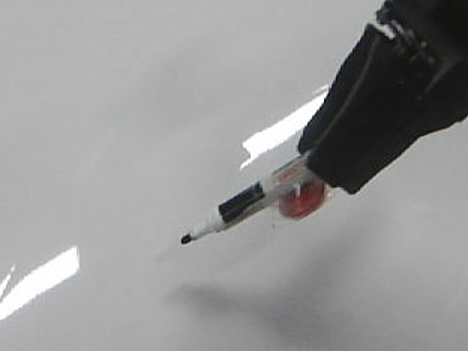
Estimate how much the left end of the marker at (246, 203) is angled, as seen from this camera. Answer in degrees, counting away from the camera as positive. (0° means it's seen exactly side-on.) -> 17
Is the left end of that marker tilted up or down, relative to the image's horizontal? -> Down.
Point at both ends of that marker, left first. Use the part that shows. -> (181, 242) and (313, 163)
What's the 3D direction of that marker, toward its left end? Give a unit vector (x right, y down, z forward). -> [-0.82, 0.50, 0.29]
